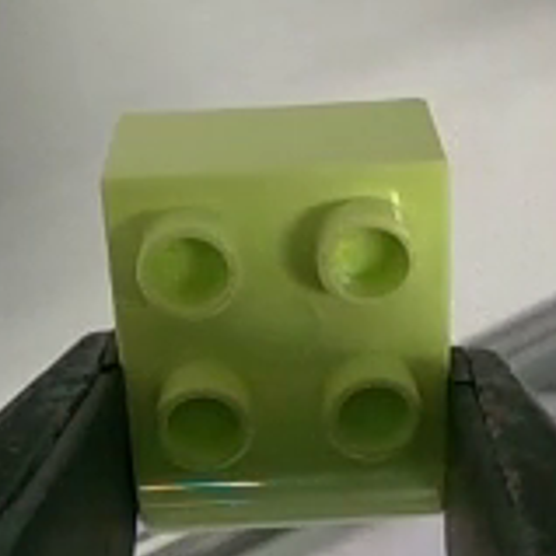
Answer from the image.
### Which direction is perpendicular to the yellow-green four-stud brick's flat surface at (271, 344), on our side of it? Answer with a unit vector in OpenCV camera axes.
x=0.01, y=0.41, z=-0.91

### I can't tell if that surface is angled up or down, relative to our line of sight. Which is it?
down

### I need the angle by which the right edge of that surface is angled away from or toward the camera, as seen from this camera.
1 degree away from the camera

